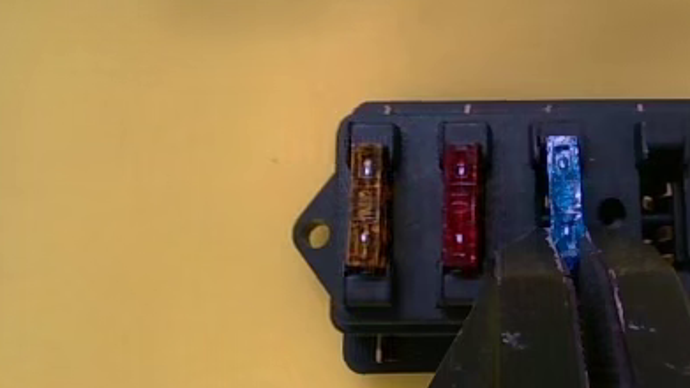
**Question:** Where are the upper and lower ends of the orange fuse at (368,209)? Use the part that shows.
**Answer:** (369,143) and (368,276)

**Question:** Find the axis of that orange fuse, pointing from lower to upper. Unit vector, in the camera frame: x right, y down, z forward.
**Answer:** x=0.01, y=-0.97, z=0.23

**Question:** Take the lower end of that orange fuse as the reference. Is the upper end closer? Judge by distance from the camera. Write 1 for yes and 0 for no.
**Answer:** 0

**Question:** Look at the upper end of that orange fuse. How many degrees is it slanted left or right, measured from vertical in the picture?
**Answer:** 0 deg

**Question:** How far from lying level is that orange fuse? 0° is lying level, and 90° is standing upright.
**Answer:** 0 deg

